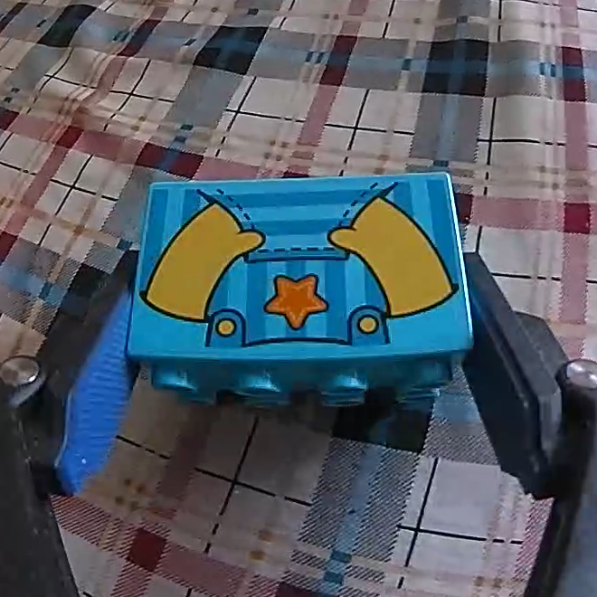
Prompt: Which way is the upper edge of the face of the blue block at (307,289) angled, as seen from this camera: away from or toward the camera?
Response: Away from the camera.

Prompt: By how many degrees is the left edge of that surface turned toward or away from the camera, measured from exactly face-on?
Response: Away from the camera by 4°.

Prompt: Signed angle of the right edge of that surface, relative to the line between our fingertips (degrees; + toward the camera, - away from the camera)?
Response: 4

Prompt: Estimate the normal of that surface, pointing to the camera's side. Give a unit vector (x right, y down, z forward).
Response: [-0.07, -0.34, -0.94]

